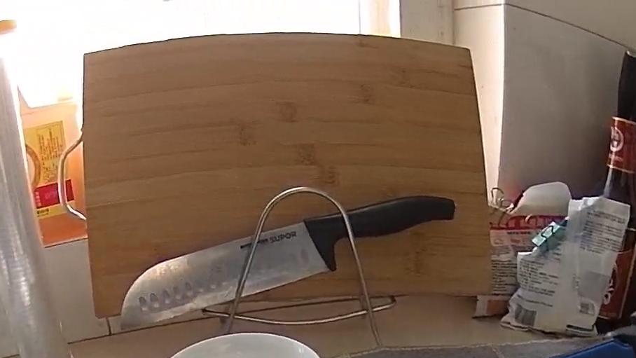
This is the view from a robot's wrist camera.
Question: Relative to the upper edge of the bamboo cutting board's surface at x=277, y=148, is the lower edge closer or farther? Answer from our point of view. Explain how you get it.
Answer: Normal (right, down, forward): (0.17, -0.21, -0.96)
Result: closer

